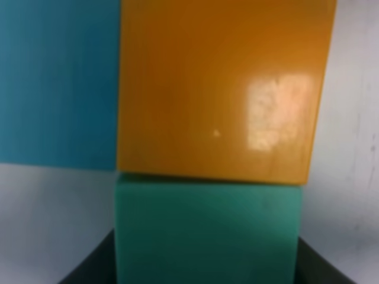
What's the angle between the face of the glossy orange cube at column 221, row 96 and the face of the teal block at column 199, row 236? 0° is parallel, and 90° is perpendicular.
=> 1 deg
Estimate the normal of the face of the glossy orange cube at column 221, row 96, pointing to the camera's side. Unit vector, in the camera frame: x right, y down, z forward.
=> (0.00, 0.21, -0.98)
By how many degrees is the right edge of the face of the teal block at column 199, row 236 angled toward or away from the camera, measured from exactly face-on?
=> away from the camera by 3 deg
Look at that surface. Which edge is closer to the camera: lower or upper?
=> the upper edge
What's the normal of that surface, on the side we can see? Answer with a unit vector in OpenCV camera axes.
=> (0.02, 0.22, -0.98)
